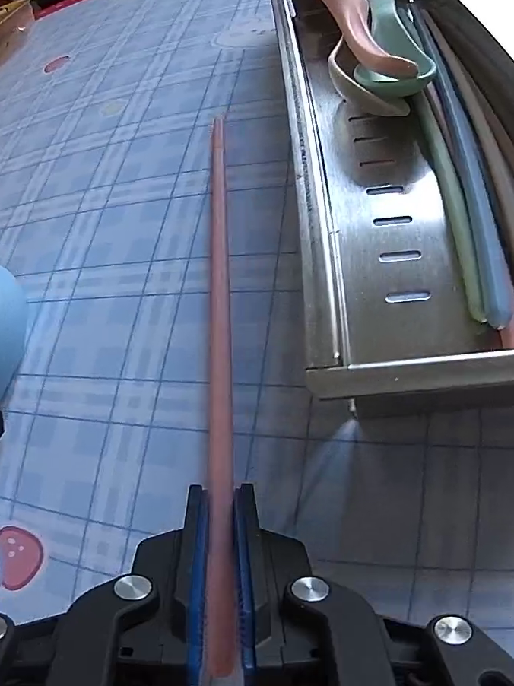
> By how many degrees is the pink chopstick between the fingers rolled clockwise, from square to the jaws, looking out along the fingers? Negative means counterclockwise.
0
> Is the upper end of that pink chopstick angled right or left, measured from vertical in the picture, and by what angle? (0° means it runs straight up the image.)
0°
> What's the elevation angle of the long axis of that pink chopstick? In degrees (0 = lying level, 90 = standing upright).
4°
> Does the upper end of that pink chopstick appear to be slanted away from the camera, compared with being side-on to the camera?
Yes
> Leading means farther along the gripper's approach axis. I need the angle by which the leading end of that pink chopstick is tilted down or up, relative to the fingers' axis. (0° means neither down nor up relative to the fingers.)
Up by 48°
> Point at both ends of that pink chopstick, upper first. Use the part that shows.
(x=217, y=117) and (x=221, y=677)
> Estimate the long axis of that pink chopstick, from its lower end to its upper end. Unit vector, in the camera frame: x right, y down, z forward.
x=-0.05, y=-0.85, z=0.52
